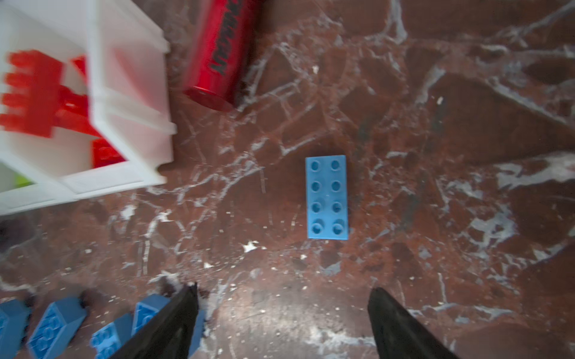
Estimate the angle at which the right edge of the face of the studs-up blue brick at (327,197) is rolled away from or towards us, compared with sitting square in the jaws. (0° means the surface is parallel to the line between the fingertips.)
18° towards us

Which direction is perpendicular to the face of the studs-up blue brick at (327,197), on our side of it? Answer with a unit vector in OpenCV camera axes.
(-0.26, -0.05, -0.96)

